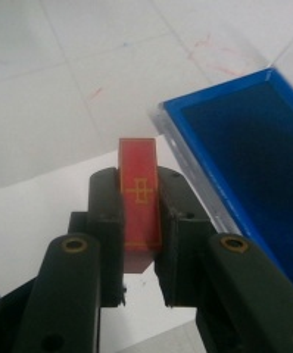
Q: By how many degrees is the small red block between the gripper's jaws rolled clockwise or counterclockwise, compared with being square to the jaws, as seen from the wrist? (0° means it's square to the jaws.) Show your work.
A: Ends: upper (x=137, y=138); lower (x=143, y=272)
Axis, lower to upper (right, down, forward): (-0.05, -0.91, 0.42)
Fingers: (-0.13, -0.31, 0.94)
Result: 0°
